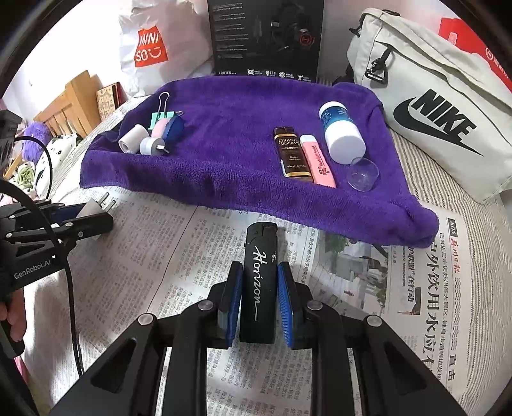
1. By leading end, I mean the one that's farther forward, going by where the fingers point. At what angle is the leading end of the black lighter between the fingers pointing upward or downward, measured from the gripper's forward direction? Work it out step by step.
Ends: upper (264, 221); lower (256, 343)
Axis, lower to upper (right, down, forward): (0.08, -0.85, 0.53)
Fingers: (0.02, -0.21, 0.98)
Result: Upward by 46°.
